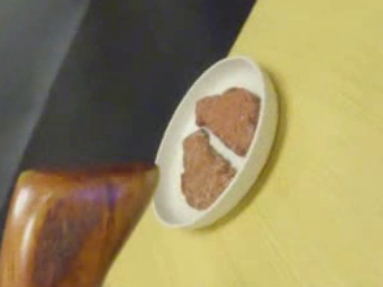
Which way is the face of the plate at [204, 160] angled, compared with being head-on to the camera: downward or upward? up
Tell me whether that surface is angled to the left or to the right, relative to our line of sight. left
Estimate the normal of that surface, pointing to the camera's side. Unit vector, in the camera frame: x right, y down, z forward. [-0.80, -0.37, -0.47]
